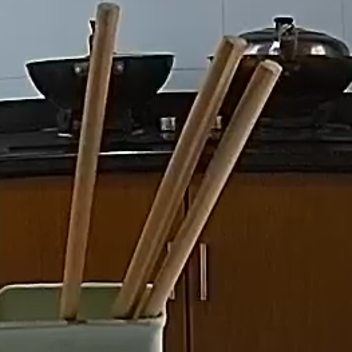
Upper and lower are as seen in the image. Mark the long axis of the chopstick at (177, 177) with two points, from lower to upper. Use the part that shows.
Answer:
(120, 319) and (235, 37)
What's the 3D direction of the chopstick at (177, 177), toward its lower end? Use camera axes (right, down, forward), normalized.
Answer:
[-0.34, 0.85, 0.41]
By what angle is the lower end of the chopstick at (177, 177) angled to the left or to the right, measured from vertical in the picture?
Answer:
Left by 22 deg.
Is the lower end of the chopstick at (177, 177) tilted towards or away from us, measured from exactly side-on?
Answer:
Away.
